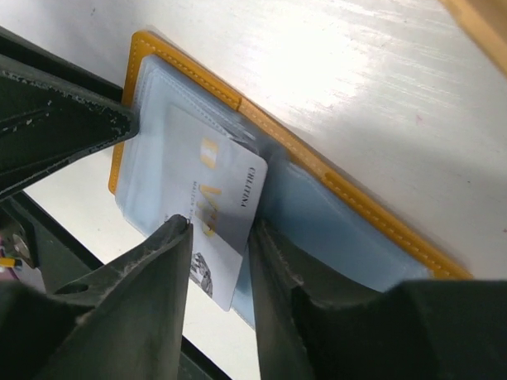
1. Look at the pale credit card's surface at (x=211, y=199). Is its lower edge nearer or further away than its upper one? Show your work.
Normal (right, down, forward): [-0.58, 0.37, -0.72]
Result: Further away.
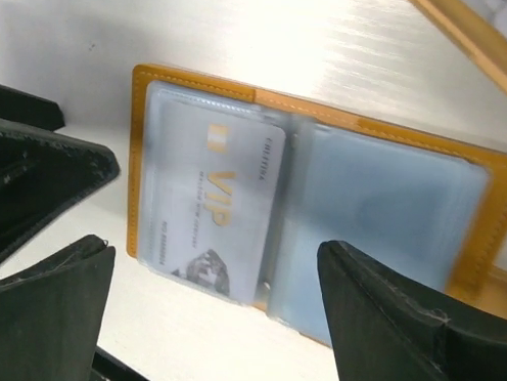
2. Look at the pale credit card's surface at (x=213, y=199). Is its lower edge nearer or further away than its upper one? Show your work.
Normal (right, down, forward): [-0.37, 0.34, -0.86]
Result: Further away.
